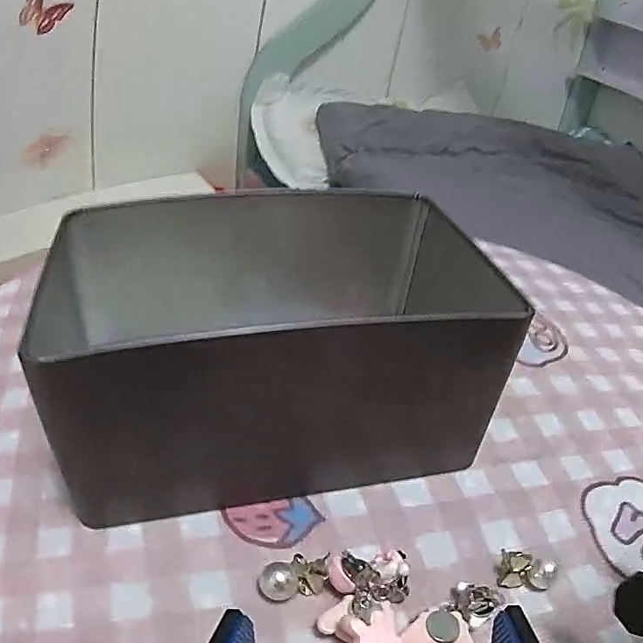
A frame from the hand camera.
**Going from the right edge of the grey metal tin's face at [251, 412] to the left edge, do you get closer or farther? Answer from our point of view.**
Closer.

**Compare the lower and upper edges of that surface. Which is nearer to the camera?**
Upper.

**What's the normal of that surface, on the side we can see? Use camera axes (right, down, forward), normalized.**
[0.25, 0.55, -0.79]

